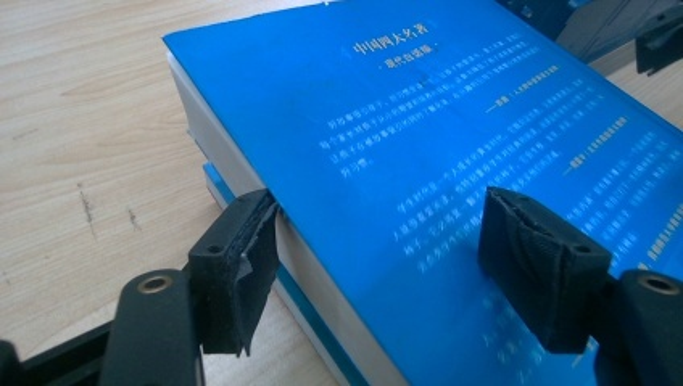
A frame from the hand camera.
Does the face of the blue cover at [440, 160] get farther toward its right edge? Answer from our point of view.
yes
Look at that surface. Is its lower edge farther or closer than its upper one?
closer
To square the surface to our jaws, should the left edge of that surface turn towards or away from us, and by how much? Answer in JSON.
{"turn": "away", "degrees": 8}
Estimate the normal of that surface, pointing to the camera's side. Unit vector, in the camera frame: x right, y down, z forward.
(0.13, -0.51, -0.85)
